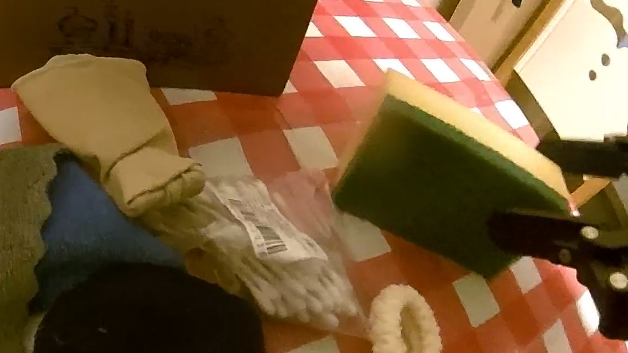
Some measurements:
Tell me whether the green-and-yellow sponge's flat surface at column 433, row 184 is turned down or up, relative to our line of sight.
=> down
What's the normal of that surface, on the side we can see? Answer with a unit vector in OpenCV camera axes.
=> [-0.17, 0.68, -0.71]
